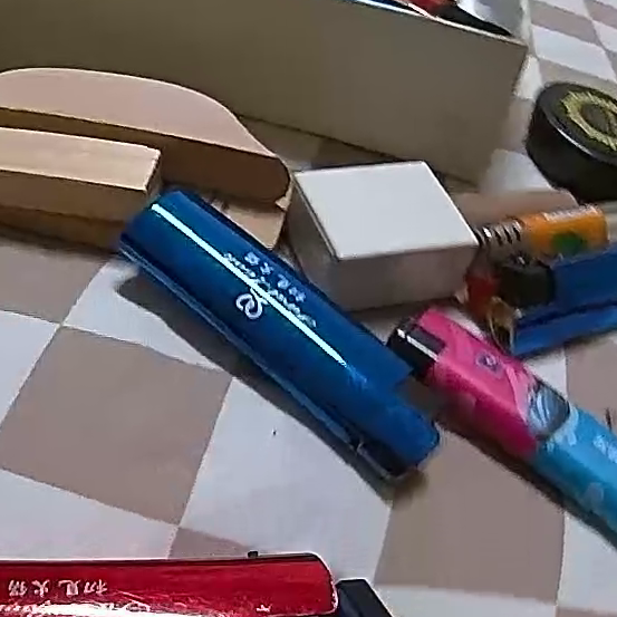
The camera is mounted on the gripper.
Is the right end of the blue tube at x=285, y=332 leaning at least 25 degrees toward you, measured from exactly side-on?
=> No.
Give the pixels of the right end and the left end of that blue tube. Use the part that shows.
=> x=425, y=459 and x=138, y=211
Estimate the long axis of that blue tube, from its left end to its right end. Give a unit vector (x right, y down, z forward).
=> (0.75, 0.62, -0.23)
